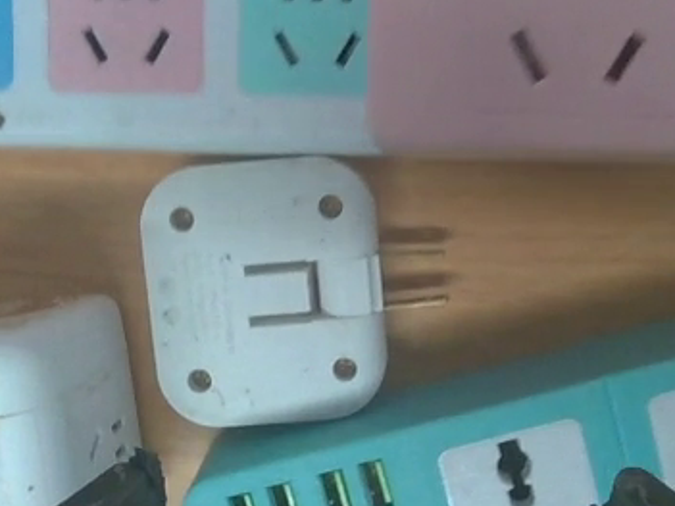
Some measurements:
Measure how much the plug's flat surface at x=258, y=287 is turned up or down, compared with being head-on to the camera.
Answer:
9 degrees down
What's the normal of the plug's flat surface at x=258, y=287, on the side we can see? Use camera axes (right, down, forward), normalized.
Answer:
x=-0.05, y=0.12, z=-0.99
